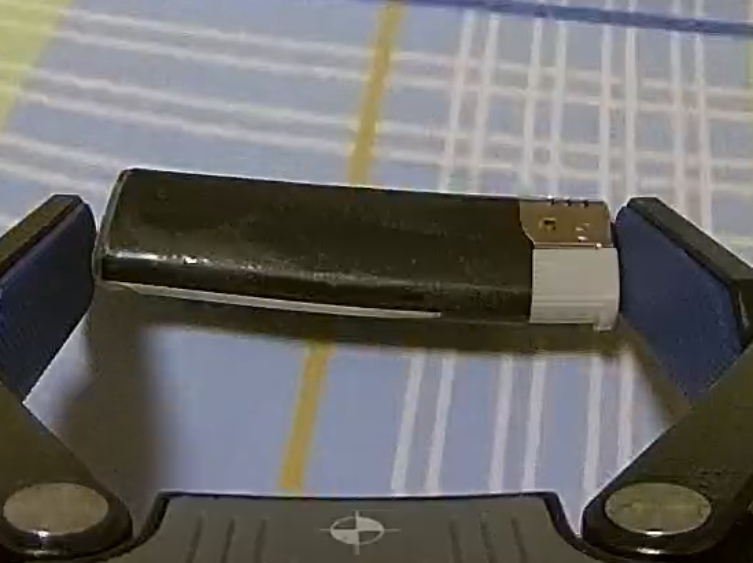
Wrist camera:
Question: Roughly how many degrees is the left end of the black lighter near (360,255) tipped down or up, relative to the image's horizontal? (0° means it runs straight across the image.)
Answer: 4° up

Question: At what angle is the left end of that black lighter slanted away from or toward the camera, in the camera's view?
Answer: 1° away

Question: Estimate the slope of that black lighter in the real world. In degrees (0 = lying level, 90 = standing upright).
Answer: 2°

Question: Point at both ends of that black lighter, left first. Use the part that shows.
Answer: (98,229) and (623,267)

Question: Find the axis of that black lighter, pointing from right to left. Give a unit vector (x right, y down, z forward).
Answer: (-1.00, -0.07, 0.00)

